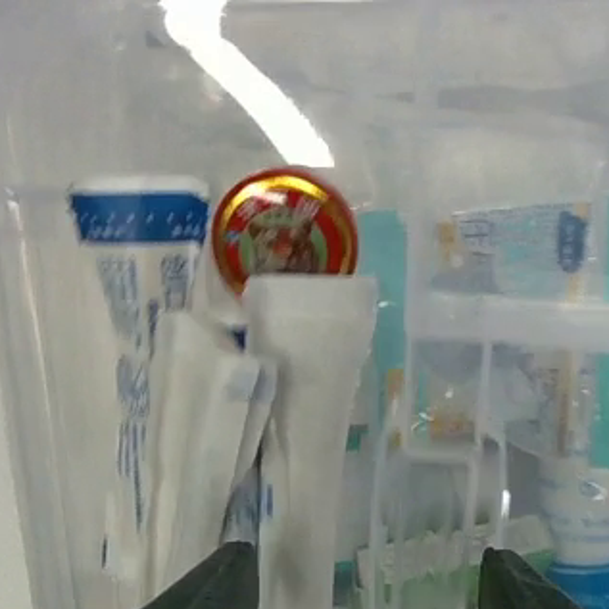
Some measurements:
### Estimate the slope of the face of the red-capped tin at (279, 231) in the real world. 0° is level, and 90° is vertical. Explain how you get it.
Normal (right, down, forward): (-0.05, 0.15, -0.99)
Up: (-0.14, 0.07, -0.99)
Result: 7°

